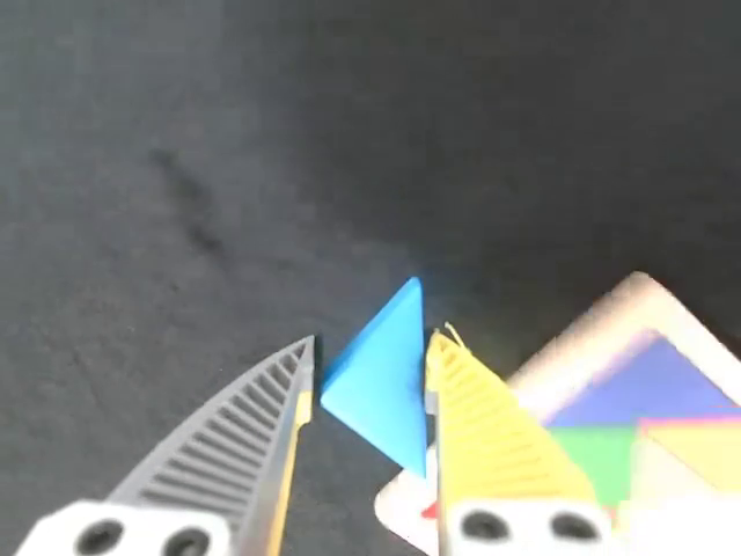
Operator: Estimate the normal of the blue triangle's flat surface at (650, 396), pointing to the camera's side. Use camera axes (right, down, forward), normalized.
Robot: x=-0.03, y=0.40, z=-0.92
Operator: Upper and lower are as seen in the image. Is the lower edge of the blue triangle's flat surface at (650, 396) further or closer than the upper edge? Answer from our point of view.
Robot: further
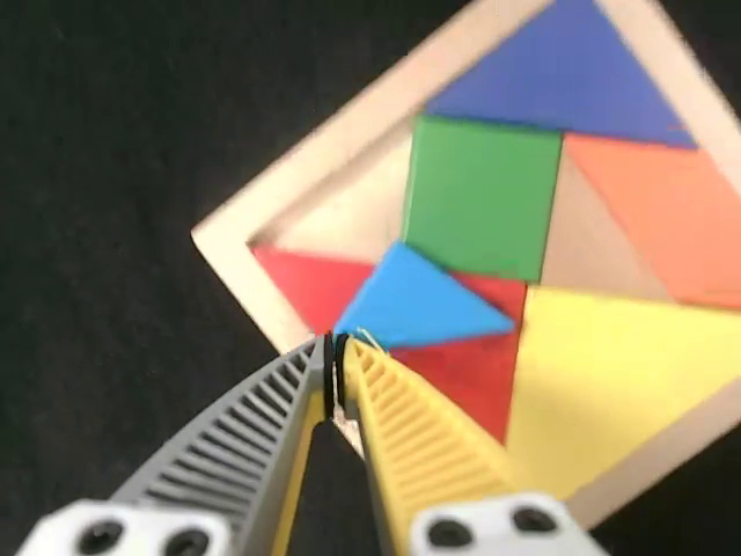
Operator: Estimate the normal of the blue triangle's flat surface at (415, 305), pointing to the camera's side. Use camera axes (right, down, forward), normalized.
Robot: x=-0.05, y=0.04, z=-1.00
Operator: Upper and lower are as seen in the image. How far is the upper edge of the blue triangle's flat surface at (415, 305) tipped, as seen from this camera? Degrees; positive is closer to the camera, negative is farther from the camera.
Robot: 5
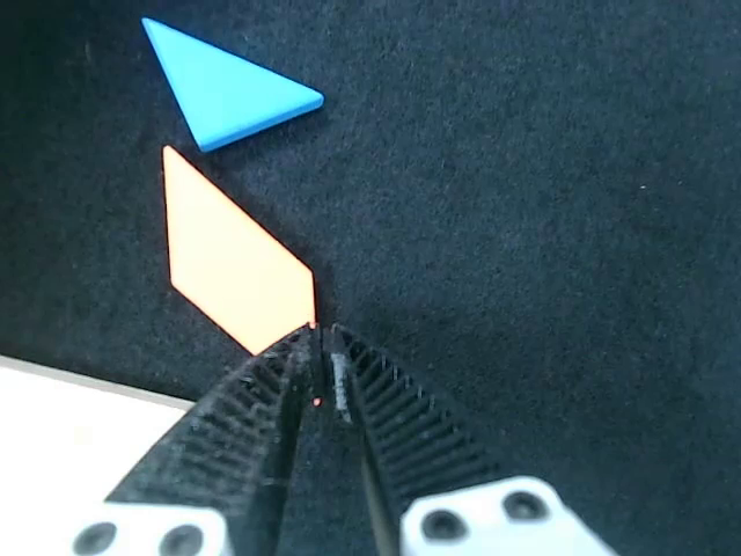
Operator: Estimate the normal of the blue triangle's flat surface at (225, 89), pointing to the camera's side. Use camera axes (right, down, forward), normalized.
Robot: x=0.16, y=-0.05, z=-0.99
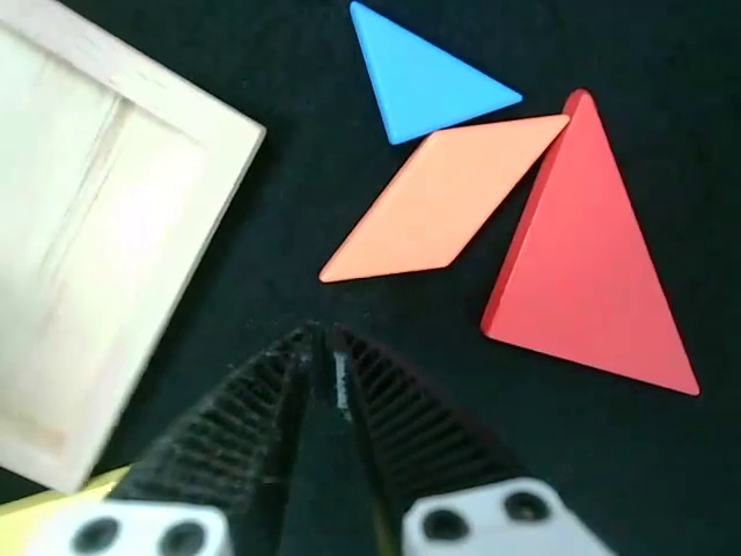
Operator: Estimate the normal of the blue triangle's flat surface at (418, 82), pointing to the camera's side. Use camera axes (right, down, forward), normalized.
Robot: x=0.09, y=0.20, z=-0.97
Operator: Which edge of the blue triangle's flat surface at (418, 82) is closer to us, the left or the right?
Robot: left
